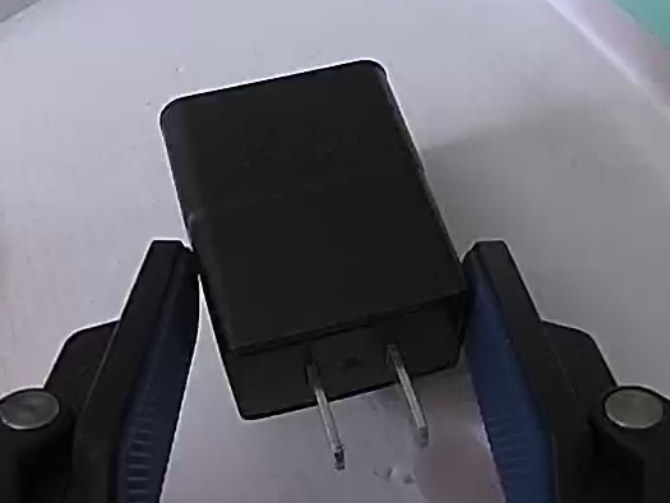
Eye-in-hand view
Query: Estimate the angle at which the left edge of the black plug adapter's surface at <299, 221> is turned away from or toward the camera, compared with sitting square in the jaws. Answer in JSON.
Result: {"direction": "away", "degrees": 4}
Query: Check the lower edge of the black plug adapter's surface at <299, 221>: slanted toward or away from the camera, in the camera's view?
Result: Toward.
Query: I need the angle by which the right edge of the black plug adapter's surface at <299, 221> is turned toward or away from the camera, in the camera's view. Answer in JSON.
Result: {"direction": "toward", "degrees": 6}
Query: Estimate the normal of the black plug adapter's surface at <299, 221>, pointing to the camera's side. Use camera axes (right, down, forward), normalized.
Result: (-0.05, -0.50, -0.87)
